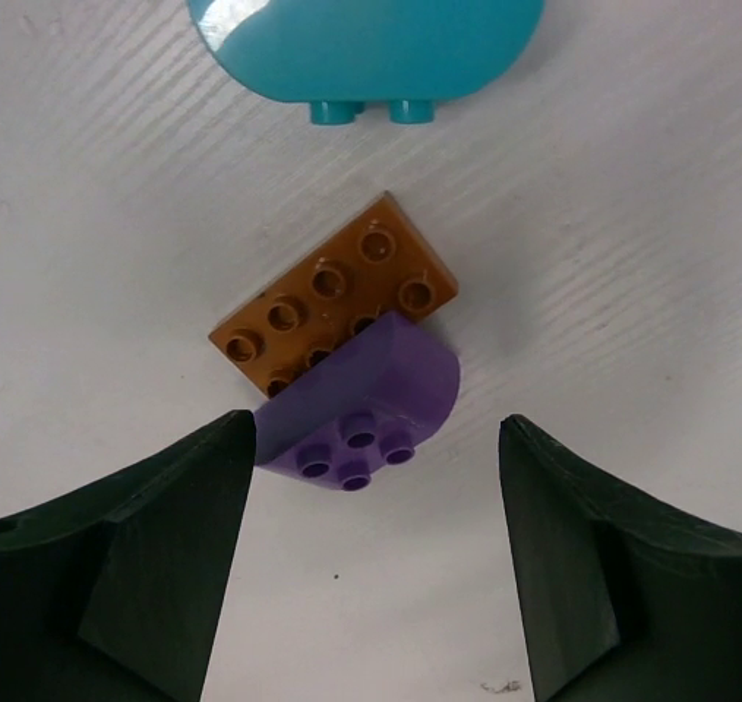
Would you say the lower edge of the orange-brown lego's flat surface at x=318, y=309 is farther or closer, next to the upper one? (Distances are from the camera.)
farther
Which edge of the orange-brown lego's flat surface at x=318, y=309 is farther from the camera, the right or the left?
left
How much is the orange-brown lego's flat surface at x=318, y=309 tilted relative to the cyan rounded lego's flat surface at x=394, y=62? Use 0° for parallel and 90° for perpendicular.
12 deg
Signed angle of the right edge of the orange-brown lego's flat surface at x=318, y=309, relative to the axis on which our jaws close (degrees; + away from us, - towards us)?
-5
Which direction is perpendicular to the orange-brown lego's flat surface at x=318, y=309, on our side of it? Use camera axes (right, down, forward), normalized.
x=-0.12, y=0.39, z=-0.91
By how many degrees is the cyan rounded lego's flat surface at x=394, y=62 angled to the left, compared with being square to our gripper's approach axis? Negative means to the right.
2
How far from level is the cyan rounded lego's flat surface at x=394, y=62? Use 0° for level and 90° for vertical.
7 deg
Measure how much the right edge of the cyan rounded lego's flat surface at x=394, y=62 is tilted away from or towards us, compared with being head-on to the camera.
2 deg towards
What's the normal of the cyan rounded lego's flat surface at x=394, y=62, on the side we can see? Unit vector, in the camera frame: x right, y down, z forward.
x=-0.07, y=0.57, z=-0.82
